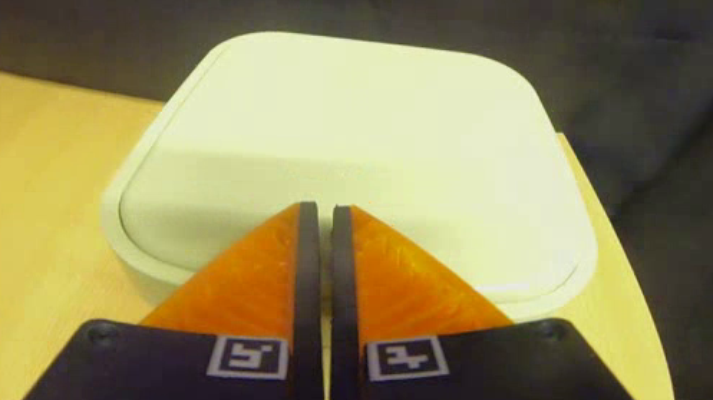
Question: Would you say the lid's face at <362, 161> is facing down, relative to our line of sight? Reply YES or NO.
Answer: NO

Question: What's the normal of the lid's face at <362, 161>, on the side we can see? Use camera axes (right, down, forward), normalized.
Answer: (0.12, -0.64, -0.76)

